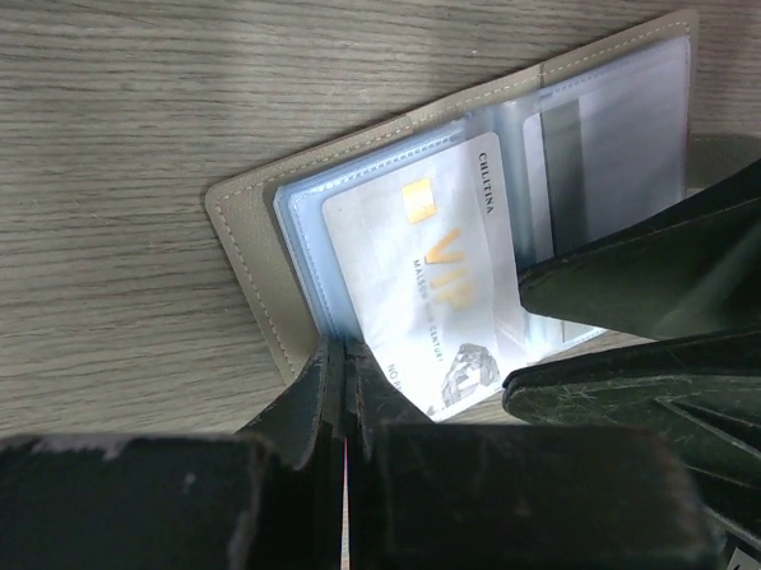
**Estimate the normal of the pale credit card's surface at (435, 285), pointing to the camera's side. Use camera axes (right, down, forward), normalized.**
x=0.41, y=0.31, z=-0.85

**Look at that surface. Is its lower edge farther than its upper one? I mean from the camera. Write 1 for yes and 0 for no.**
1

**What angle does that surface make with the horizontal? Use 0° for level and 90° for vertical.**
2 degrees.

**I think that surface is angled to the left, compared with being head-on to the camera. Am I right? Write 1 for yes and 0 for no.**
0

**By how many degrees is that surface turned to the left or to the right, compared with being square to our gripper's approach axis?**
To the right by 24 degrees.

